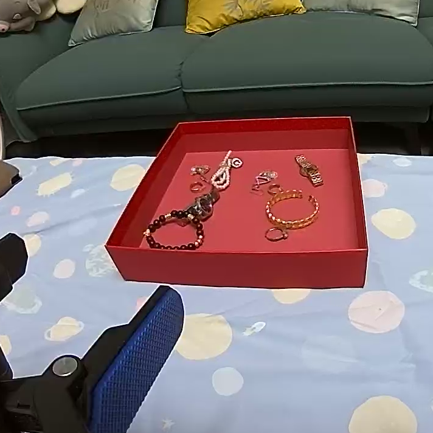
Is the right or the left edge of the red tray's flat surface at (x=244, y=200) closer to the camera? the right edge
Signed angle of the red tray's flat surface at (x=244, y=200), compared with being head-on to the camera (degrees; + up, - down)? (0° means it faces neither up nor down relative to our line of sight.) 51
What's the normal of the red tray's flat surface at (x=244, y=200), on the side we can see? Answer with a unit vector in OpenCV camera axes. x=-0.20, y=-0.74, z=-0.65
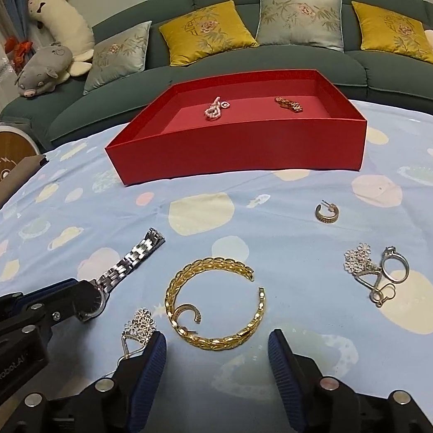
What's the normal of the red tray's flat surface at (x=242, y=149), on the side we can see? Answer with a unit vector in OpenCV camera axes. x=-0.14, y=0.72, z=-0.68
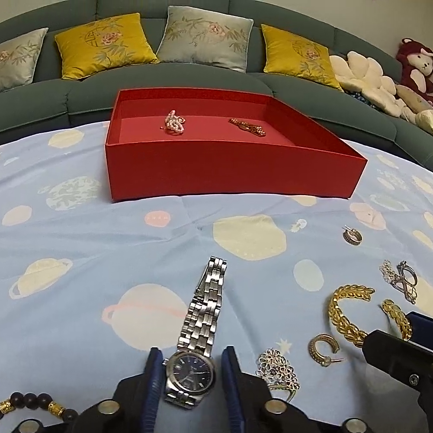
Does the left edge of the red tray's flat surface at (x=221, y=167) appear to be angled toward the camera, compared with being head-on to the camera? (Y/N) Y
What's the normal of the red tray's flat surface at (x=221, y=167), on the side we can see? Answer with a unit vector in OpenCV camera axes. x=0.25, y=0.64, z=-0.73
